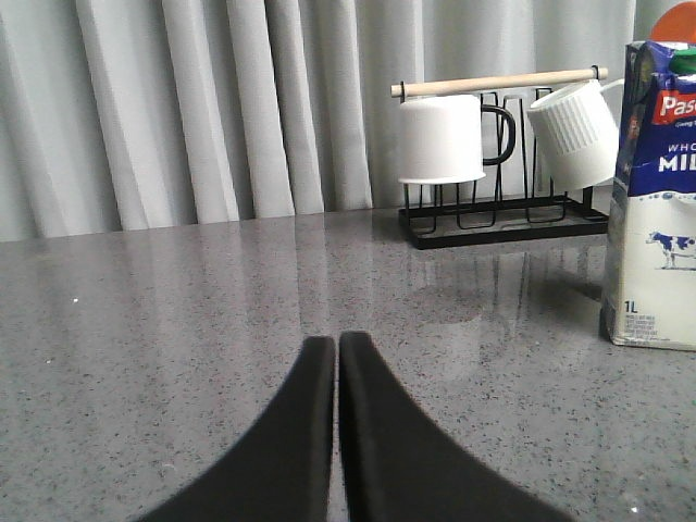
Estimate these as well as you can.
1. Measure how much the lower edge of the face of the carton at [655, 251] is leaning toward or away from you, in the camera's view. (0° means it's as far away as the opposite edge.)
Away by 18°.
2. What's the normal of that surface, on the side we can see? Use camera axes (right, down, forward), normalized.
(-0.31, 0.33, -0.89)
